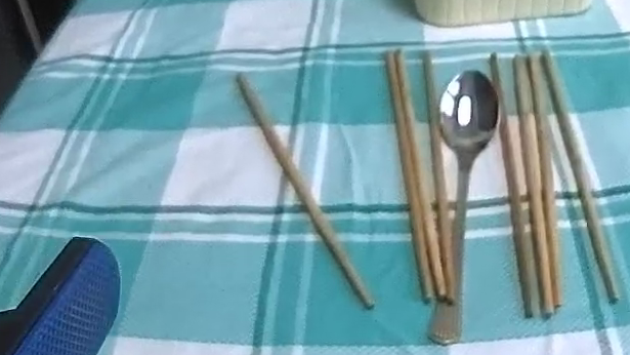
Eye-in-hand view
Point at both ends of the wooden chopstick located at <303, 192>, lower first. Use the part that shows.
<371, 308> and <238, 74>
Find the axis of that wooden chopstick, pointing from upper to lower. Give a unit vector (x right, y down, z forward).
(0.37, 0.62, -0.69)
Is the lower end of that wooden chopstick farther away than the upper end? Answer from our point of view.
no
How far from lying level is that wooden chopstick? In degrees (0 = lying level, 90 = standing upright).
0°
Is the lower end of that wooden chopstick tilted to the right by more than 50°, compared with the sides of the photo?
no
